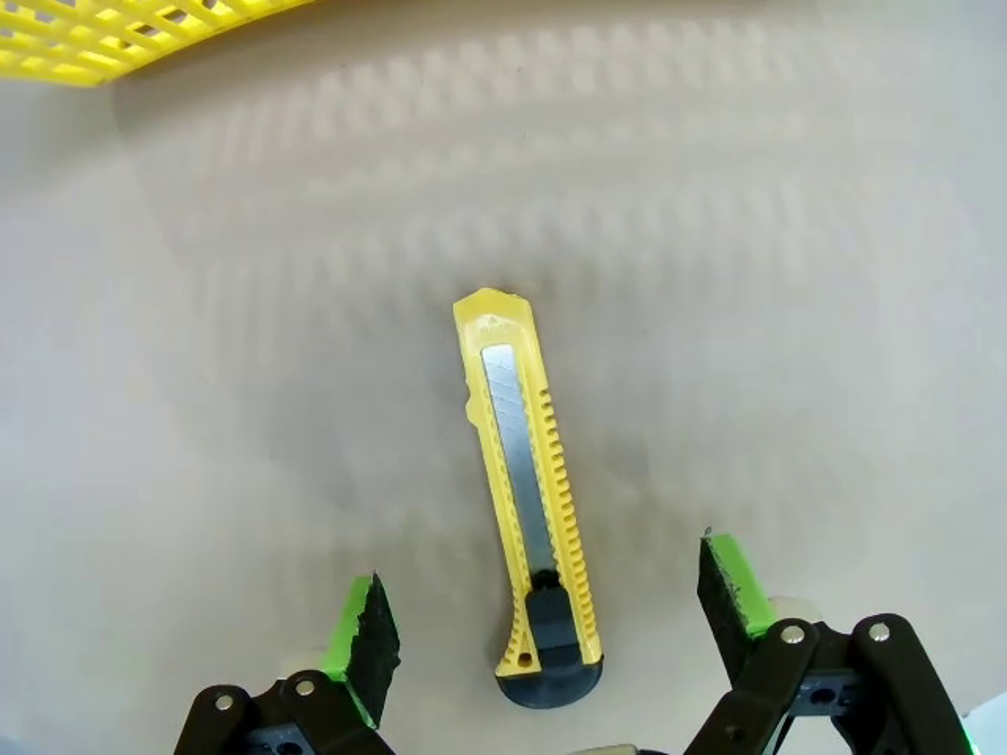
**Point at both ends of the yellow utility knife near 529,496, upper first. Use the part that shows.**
487,288 and 571,704

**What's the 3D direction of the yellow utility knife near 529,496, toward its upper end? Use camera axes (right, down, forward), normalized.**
[-0.20, -0.98, -0.08]

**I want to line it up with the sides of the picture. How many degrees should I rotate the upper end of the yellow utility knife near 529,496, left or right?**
Turn it right by 11 deg

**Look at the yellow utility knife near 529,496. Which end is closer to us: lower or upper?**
Upper

